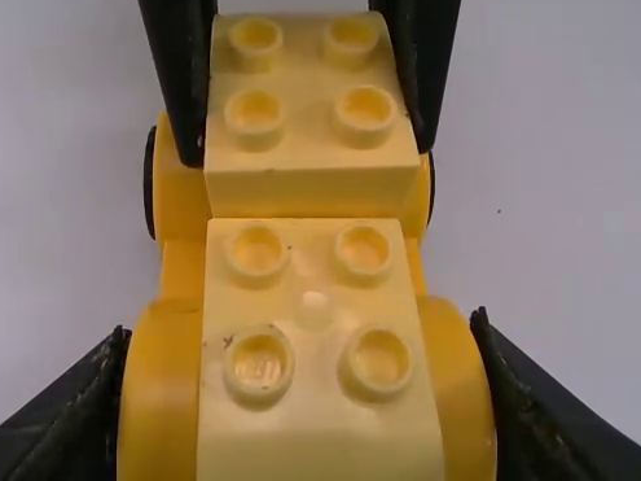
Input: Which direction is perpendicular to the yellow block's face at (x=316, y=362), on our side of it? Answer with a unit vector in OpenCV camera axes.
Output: x=0.08, y=-0.50, z=-0.87
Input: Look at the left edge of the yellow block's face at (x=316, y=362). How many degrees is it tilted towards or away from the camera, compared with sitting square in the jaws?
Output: 1° towards the camera.
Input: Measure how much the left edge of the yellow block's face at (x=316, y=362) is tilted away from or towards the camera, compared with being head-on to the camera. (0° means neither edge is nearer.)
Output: 4° towards the camera.
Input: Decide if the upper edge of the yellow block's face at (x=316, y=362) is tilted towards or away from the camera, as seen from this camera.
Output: Away from the camera.
